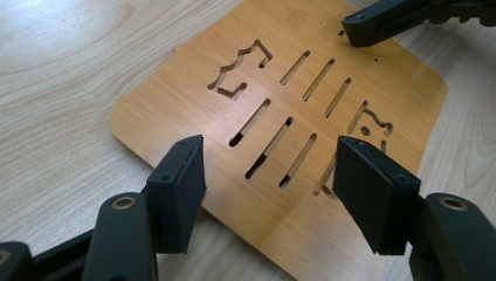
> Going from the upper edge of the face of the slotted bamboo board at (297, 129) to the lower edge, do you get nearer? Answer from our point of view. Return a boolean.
true
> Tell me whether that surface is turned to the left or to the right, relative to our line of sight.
right
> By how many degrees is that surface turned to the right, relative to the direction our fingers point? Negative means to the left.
16
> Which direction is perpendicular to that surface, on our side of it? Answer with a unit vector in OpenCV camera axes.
(0.22, -0.37, -0.90)
